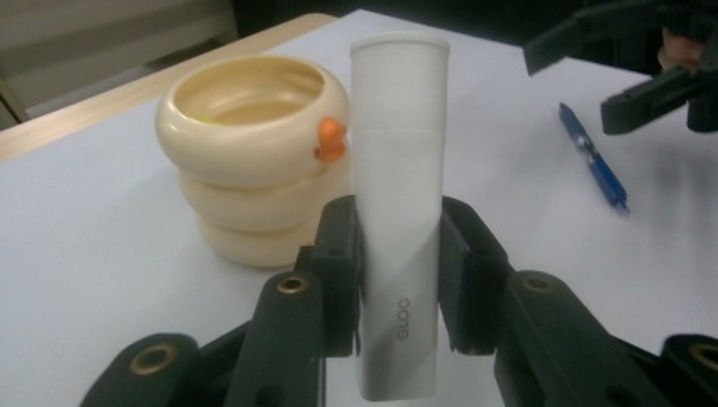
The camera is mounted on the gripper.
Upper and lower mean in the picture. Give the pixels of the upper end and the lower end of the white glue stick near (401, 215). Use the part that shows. (399, 33) and (402, 401)
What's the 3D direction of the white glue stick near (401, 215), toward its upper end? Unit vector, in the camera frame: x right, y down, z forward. x=-0.02, y=-0.99, z=-0.14
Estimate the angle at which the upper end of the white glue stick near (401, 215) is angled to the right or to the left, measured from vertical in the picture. 0°
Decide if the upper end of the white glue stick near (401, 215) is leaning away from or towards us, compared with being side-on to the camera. Towards
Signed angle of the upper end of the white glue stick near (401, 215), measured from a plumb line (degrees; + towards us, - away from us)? -36
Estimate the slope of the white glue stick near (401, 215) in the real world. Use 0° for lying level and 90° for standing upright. 53°
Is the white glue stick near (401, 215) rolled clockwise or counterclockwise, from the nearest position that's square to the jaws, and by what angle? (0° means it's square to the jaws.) 1° CCW
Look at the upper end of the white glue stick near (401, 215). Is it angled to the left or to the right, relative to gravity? Left
